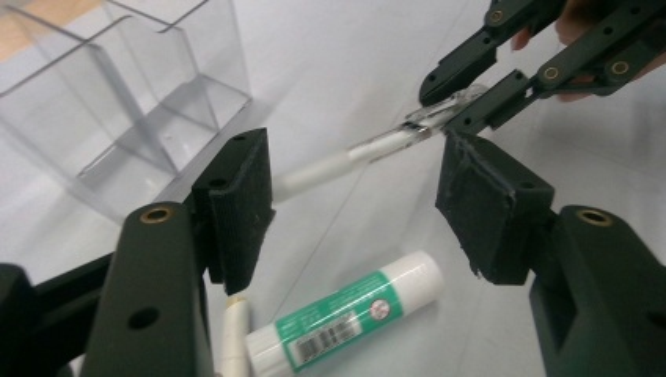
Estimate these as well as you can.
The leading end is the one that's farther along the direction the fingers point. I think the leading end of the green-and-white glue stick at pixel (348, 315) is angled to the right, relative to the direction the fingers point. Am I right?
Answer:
yes
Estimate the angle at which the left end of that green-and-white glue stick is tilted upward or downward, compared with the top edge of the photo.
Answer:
26 deg down
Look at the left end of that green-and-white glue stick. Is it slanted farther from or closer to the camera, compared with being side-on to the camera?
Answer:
closer
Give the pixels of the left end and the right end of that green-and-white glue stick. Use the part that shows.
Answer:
(251, 362) and (440, 270)
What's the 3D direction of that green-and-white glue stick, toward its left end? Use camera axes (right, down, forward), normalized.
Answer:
(-0.91, 0.34, -0.25)
